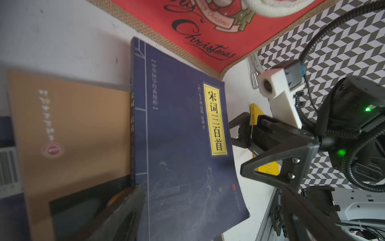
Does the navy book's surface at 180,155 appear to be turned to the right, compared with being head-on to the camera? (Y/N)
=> Y
